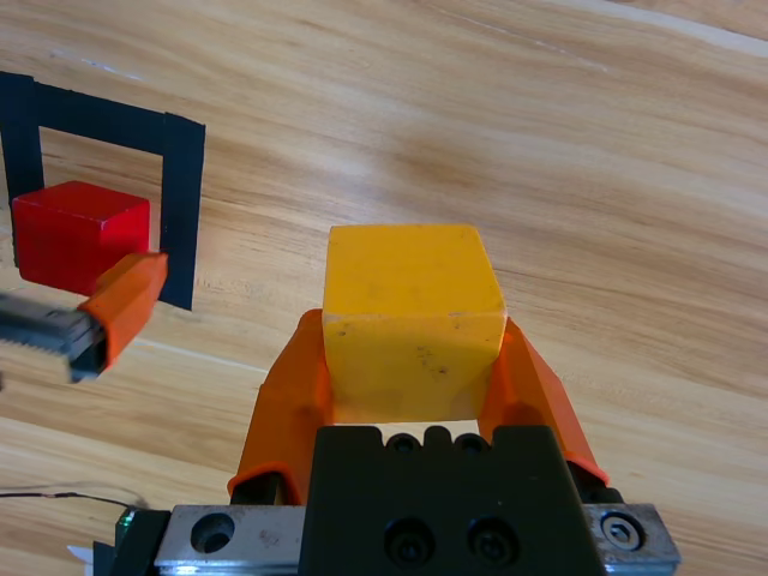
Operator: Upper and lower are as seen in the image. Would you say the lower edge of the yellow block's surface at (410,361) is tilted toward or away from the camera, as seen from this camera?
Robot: away
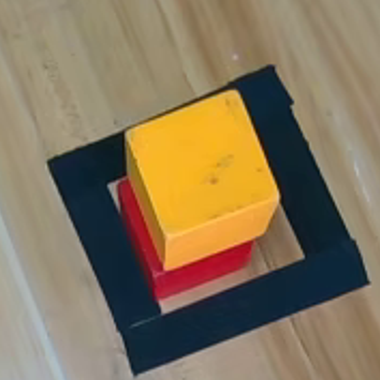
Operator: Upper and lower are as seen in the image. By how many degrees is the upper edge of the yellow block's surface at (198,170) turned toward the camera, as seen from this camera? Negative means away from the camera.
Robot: -22
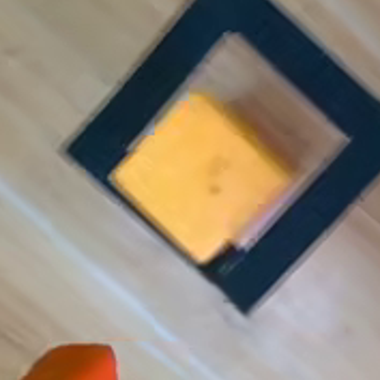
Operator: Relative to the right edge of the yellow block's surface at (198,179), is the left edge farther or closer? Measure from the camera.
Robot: farther
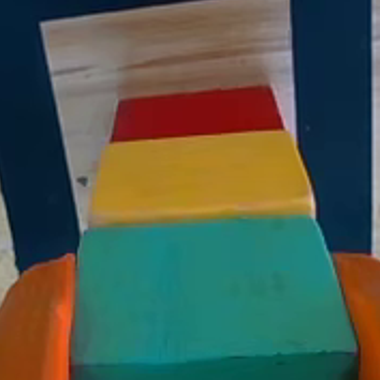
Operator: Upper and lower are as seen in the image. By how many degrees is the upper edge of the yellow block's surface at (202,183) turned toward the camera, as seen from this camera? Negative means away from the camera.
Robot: -65
